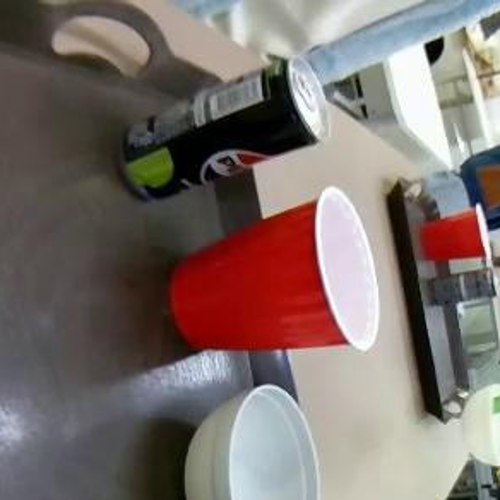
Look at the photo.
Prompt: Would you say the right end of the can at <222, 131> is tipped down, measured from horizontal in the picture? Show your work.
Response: Ends: right <324, 93>; left <123, 174>
Result: Nope

